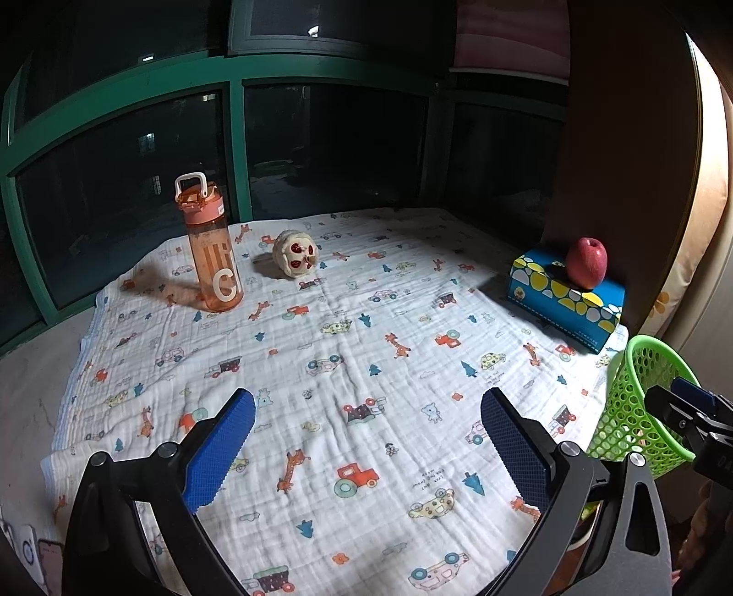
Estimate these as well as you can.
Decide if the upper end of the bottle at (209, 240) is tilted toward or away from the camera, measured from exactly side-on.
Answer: toward
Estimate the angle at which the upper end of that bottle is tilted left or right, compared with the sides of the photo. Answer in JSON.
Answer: {"direction": "left", "degrees": 13}
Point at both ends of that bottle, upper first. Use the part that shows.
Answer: (195, 170) and (229, 309)
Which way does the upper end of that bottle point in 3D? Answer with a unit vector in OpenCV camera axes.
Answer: (0.01, -0.82, -0.57)
